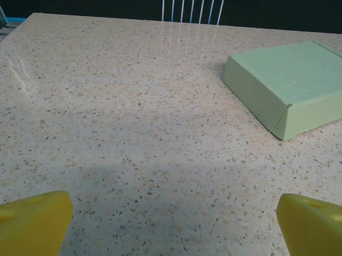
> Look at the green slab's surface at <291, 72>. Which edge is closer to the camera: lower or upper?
lower
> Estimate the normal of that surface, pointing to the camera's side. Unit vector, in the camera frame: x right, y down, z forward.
[0.06, -0.66, -0.75]
